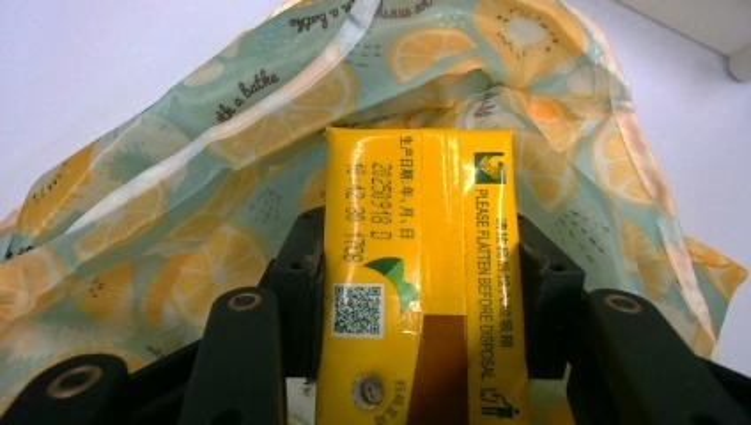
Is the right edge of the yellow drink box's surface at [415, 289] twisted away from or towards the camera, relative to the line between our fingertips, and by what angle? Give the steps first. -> Normal (right, down, forward): [0.01, -0.28, -0.96]
Line between the fingertips: [1.00, 0.00, 0.00]
Result: 1° away from the camera.
